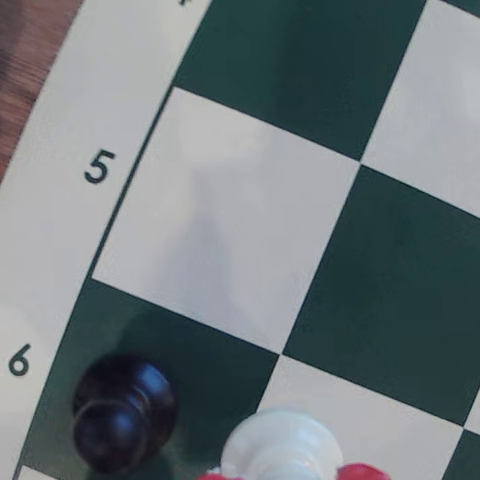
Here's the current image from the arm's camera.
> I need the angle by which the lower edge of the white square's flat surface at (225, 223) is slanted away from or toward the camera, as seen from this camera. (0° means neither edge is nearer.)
3° toward
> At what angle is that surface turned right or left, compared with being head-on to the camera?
1° right
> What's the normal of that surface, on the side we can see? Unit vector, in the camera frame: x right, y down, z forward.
(0.03, -0.03, -1.00)
